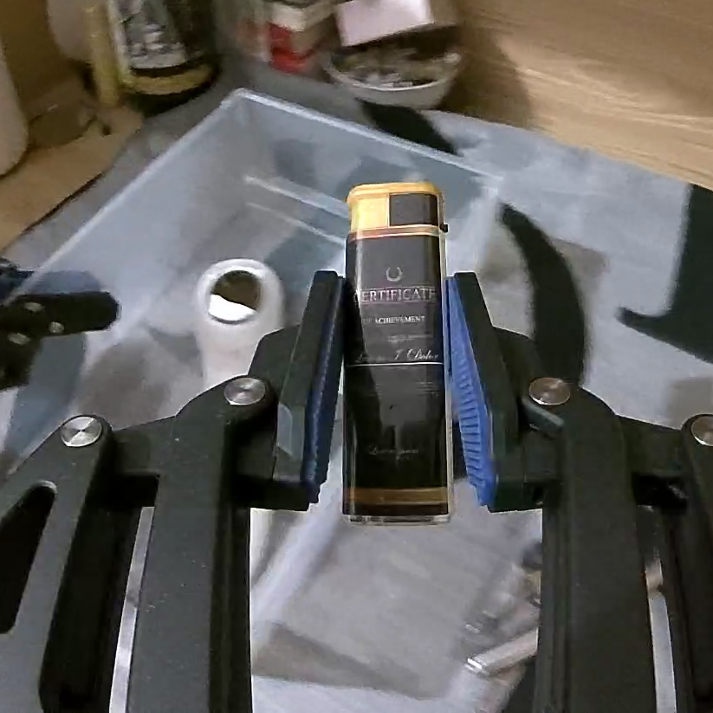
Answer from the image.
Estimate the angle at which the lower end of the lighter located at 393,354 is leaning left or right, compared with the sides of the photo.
0°.

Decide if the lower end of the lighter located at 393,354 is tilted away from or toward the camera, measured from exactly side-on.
Toward the camera.

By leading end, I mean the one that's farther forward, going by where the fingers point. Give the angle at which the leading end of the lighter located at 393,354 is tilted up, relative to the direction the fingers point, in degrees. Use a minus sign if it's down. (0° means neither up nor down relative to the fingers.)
45

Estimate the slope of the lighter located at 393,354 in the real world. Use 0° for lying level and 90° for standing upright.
20°.

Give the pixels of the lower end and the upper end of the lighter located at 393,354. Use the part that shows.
394,524 and 392,183

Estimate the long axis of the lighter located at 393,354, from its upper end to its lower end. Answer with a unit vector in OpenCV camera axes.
[-0.02, 0.99, -0.16]

